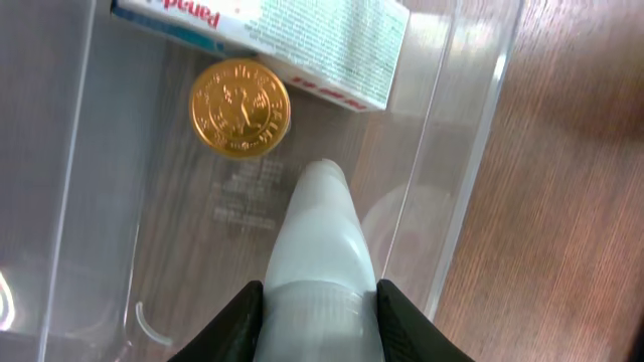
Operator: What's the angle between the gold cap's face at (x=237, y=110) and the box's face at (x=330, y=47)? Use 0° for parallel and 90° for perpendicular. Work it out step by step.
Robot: Normal (right, down, forward): [0.15, 0.19, -0.97]
Other normal: [0.58, 0.19, -0.79]
Result: 26 degrees
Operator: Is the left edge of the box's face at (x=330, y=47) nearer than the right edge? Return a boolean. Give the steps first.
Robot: Normal (right, down, forward): [0.58, 0.19, -0.79]
Result: true
